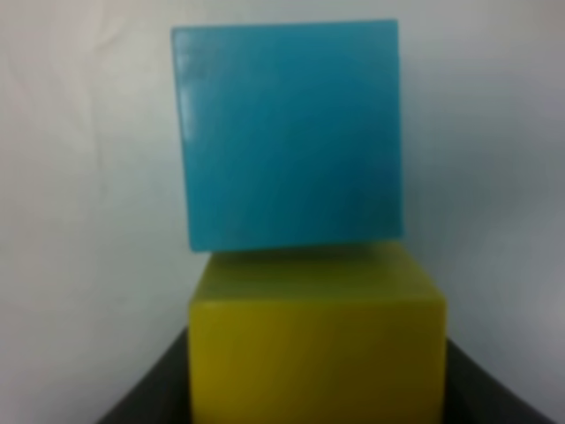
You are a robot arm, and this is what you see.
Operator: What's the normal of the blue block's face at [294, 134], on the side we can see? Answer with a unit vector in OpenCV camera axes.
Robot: x=0.07, y=0.16, z=-0.98
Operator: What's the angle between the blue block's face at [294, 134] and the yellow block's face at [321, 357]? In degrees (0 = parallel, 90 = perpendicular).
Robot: 3°.
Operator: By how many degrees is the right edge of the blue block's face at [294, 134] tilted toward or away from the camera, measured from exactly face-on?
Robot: 6° away.
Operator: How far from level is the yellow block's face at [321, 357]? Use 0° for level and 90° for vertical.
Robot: 4°.
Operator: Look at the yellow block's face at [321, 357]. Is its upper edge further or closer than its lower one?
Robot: Closer.
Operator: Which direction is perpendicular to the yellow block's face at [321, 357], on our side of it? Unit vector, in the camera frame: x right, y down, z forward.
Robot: x=0.03, y=0.16, z=-0.99
